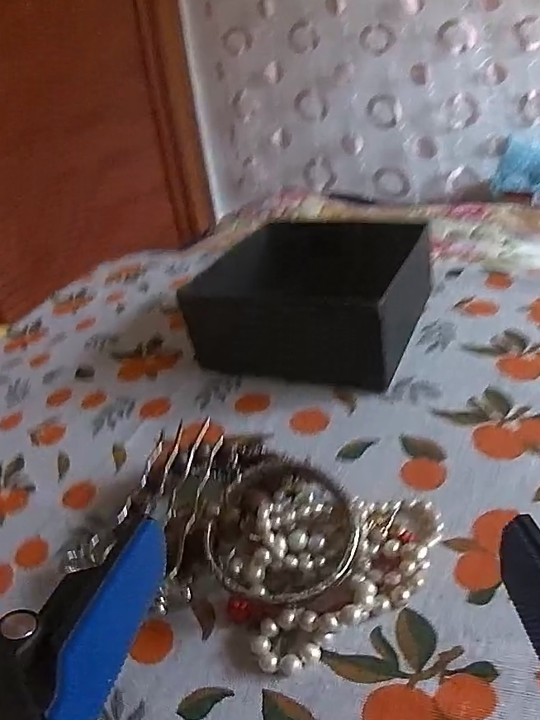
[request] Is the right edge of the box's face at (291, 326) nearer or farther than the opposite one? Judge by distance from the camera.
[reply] nearer
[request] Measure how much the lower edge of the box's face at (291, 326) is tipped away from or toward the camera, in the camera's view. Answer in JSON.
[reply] {"direction": "away", "degrees": 33}
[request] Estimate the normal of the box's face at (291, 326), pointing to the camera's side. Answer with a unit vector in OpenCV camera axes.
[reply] (-0.43, 0.55, -0.71)
